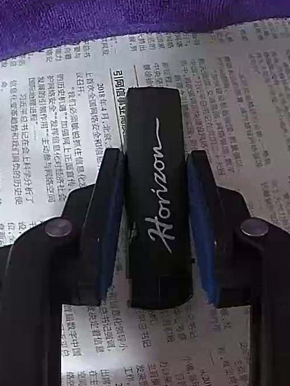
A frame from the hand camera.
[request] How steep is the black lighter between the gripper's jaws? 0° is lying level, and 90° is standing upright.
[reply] 3°
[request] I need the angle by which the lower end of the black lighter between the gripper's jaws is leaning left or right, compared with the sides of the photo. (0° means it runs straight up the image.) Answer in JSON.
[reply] {"direction": "right", "degrees": 4}
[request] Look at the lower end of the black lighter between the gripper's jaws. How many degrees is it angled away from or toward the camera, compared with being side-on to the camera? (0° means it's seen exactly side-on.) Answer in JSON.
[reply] {"direction": "toward", "degrees": 12}
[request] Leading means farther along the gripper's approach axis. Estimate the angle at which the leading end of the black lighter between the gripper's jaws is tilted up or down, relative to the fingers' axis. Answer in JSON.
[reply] {"direction": "up", "degrees": 43}
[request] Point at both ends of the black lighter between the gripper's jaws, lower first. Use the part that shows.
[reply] (165, 309) and (149, 87)
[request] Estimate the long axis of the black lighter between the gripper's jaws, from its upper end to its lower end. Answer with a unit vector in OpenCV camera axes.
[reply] (0.05, 0.98, -0.21)
